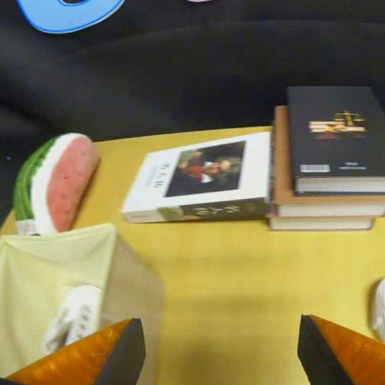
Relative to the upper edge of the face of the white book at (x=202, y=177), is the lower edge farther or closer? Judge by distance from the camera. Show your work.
Normal (right, down, forward): [-0.40, -0.65, -0.65]
Result: Closer
